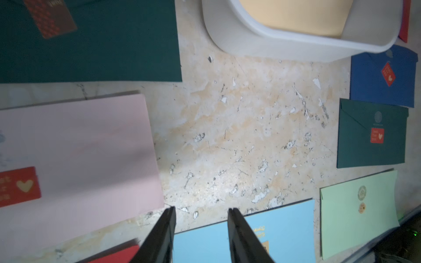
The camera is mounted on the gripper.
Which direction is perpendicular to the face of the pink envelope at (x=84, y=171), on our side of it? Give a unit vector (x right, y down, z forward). x=0.35, y=0.02, z=-0.94
